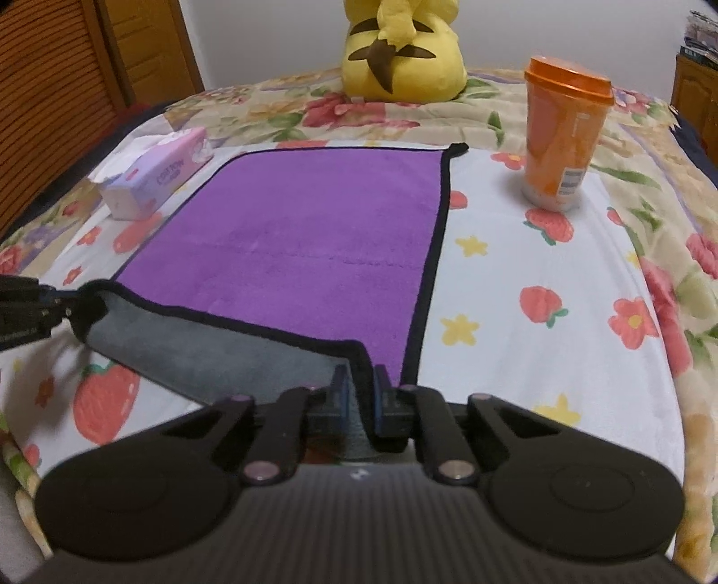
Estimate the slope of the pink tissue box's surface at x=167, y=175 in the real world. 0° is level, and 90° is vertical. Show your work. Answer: Normal (right, down, forward): (0.95, 0.19, -0.24)
Up: (-0.11, -0.66, -0.74)
Result: 87 degrees.
